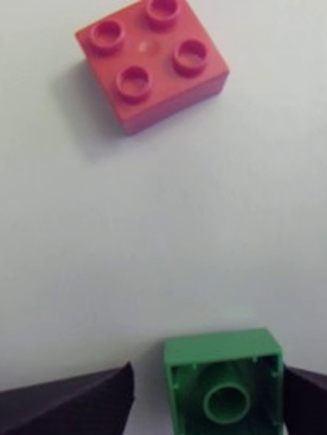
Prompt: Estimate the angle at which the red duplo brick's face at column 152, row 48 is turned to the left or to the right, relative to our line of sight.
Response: 4° to the left

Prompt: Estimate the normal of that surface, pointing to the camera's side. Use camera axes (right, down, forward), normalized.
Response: (-0.03, 0.04, -1.00)

